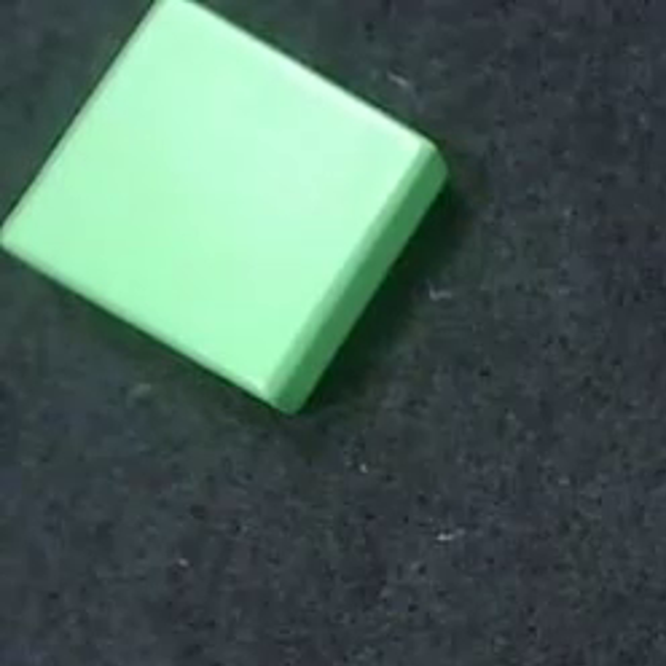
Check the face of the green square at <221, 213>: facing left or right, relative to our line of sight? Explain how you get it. Normal (right, down, forward): (-0.28, -0.28, -0.92)
Result: left
